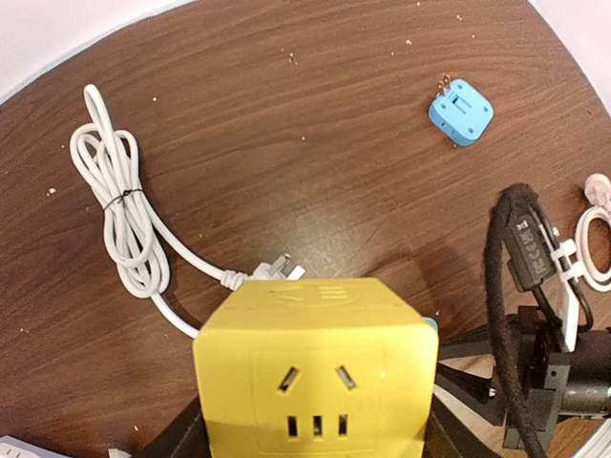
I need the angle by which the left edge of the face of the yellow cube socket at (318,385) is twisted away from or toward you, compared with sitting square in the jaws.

toward by 3°

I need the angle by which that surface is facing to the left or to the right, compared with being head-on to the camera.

right by 3°

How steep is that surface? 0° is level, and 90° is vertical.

11°

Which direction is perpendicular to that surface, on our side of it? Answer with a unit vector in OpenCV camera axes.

x=0.01, y=-0.01, z=-1.00

